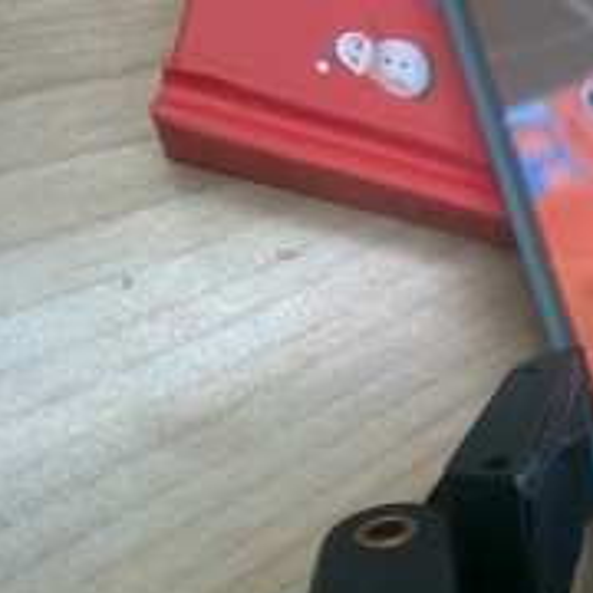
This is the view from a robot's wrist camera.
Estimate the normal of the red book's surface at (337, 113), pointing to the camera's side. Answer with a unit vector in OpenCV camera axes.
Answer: [0.03, -0.31, -0.95]
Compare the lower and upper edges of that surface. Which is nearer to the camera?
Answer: Lower
